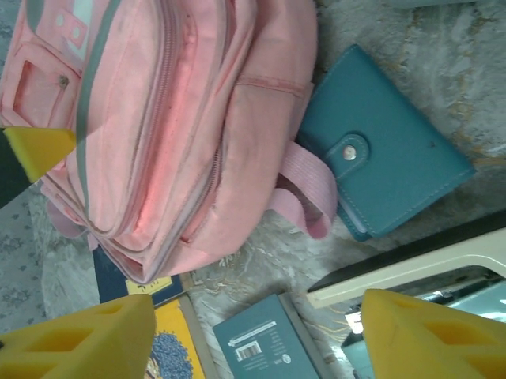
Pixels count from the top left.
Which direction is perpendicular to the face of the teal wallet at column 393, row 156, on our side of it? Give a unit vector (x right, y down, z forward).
x=-0.66, y=0.11, z=-0.75
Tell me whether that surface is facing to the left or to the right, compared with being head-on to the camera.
Left
